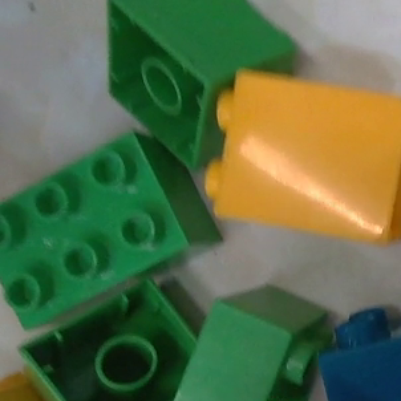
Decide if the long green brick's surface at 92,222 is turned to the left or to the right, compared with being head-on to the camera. Left.
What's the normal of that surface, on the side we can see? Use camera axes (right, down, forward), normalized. [-0.43, -0.06, -0.90]
